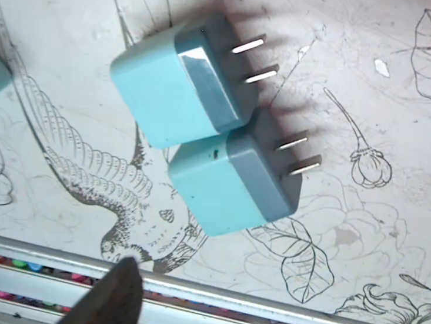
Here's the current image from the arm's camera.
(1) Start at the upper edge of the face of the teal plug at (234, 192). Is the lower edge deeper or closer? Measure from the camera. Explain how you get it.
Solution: Normal (right, down, forward): x=-0.31, y=0.59, z=-0.74
Result: Deeper.
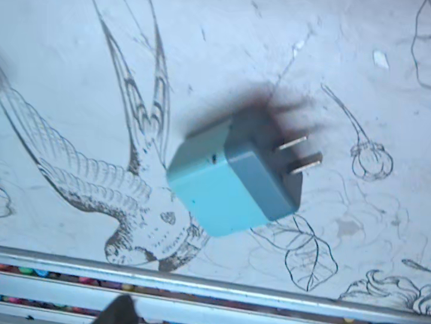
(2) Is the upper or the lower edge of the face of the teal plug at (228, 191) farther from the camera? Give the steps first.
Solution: Normal (right, down, forward): x=-0.26, y=0.63, z=-0.74
Result: The lower edge.
